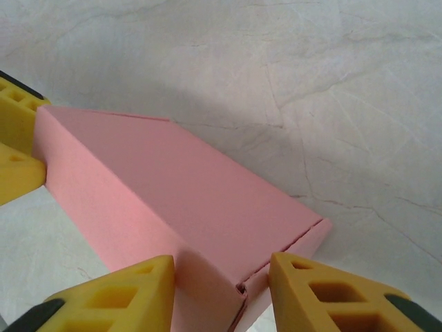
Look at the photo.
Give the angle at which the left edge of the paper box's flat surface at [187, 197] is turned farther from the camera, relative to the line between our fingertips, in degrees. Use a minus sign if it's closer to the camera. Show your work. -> Normal (right, down, forward): [0.36, -0.87, -0.32]
Line between the fingertips: [1.00, -0.01, 0.00]
Result: -22
